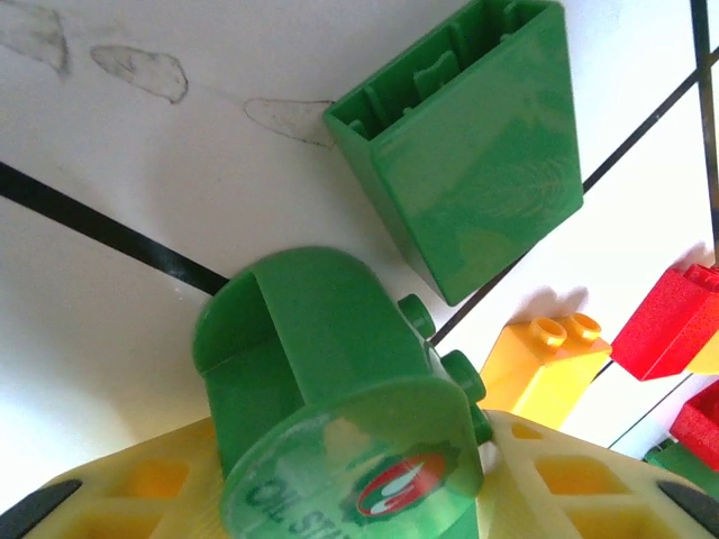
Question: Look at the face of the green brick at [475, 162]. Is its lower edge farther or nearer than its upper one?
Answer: farther

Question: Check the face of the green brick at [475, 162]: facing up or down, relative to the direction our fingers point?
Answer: down

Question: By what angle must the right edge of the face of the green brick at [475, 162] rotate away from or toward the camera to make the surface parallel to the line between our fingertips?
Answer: turn it 25 degrees toward the camera

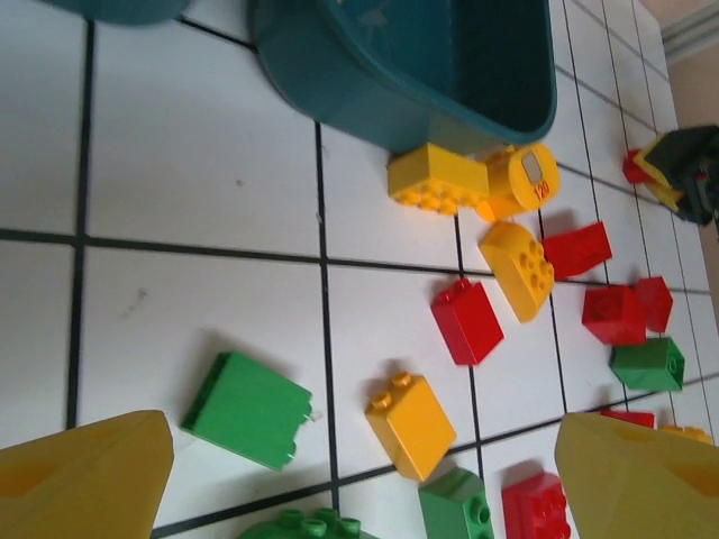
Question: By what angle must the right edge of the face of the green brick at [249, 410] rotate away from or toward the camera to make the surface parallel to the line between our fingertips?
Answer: turn it 37 degrees toward the camera

